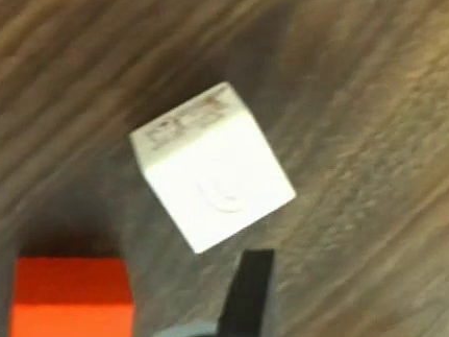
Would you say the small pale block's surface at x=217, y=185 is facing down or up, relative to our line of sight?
Down.
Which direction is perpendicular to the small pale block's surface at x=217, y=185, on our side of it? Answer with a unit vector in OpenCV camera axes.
x=0.20, y=0.32, z=-0.93
